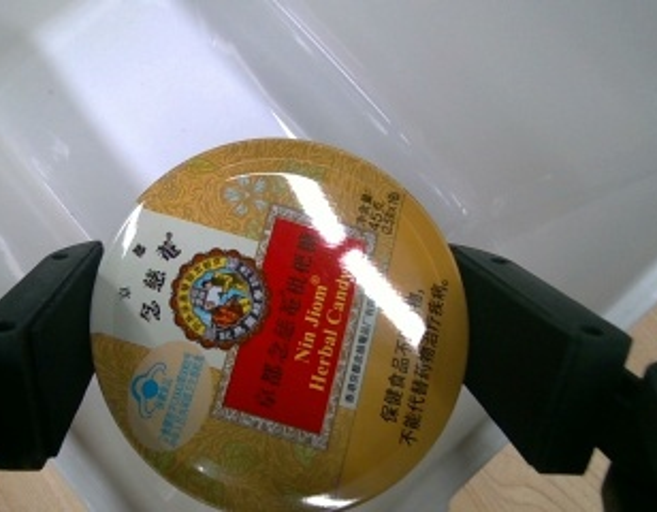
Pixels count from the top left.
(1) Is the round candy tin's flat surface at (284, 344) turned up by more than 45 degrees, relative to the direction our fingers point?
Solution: no
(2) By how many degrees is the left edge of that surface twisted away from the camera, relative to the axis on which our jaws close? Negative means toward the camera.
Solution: 1
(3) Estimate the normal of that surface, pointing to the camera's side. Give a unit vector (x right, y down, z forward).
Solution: x=0.19, y=-0.12, z=-0.97
